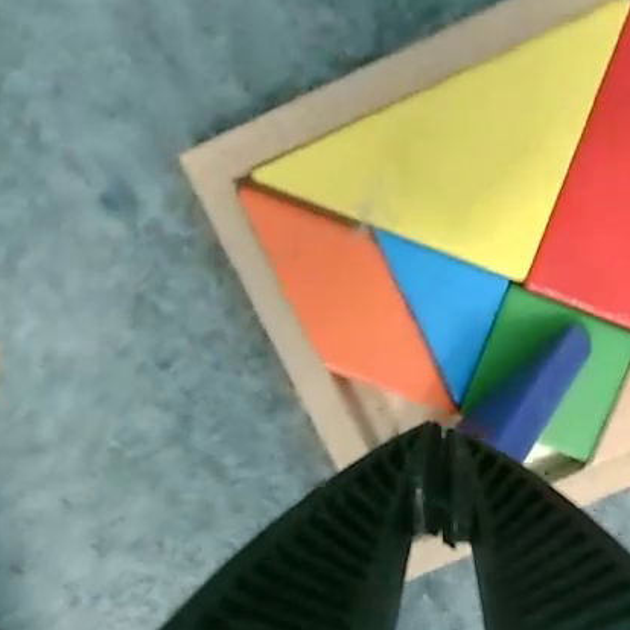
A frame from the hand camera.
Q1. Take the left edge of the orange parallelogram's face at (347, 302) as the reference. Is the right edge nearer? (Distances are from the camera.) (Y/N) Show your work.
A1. Normal (right, down, forward): x=-0.21, y=0.18, z=-0.96
Result: Y

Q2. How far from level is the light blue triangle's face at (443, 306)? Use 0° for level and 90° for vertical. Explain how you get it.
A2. Normal (right, down, forward): x=-0.21, y=0.17, z=-0.96
Up: x=-0.20, y=0.18, z=-0.96
Result: 0°

